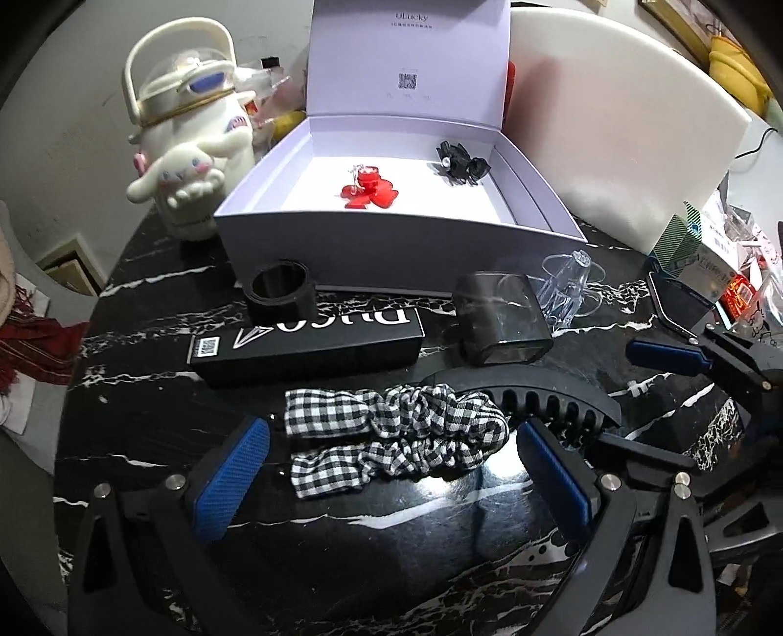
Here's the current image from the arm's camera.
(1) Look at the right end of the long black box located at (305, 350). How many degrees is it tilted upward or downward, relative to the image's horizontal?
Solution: 8 degrees upward
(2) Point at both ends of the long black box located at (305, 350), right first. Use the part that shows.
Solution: (423, 334) and (188, 366)
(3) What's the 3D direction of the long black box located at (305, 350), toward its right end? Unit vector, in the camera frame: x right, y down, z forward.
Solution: (0.98, -0.13, 0.16)
